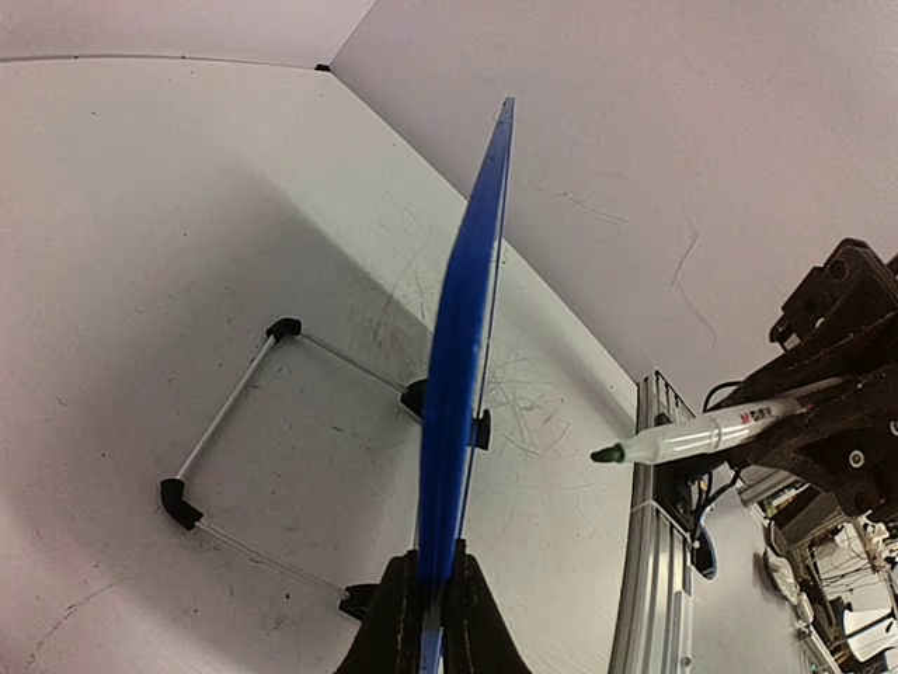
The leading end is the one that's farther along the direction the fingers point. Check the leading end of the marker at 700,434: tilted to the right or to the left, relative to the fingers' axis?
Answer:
To the right
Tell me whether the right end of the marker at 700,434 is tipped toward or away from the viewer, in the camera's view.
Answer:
Away from the viewer
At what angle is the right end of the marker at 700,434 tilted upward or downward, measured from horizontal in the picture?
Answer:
16 deg upward
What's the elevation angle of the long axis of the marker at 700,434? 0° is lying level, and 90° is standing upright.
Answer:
30 deg
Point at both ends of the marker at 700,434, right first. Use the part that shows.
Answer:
807,401 and 592,462
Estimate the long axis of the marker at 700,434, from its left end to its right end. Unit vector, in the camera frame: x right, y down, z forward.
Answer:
x=0.96, y=-0.08, z=0.26
